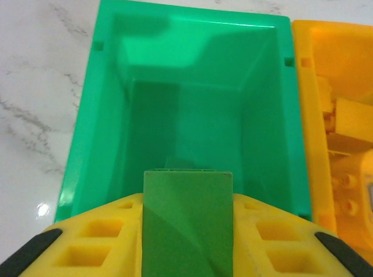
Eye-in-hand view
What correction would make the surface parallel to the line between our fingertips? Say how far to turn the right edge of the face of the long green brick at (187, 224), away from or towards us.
turn it towards us by 2 deg
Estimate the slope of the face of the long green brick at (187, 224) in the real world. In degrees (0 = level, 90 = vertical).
10 deg
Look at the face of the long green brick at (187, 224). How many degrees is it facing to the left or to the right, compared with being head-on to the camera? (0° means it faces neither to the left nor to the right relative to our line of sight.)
right by 1 deg
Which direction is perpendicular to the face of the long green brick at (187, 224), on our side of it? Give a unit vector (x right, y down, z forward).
x=0.02, y=-0.12, z=-0.99
